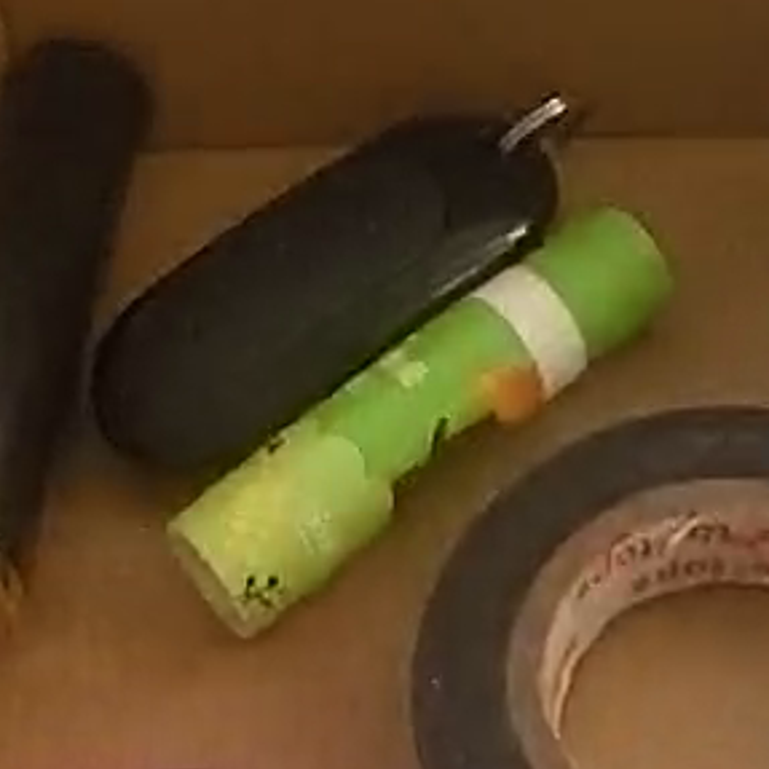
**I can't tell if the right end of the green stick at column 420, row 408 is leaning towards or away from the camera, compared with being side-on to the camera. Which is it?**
away from the camera

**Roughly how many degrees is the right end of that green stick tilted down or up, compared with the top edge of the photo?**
38° up

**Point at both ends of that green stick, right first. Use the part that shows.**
column 651, row 231 and column 197, row 592

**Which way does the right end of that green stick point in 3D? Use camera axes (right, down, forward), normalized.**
[0.77, -0.57, 0.29]

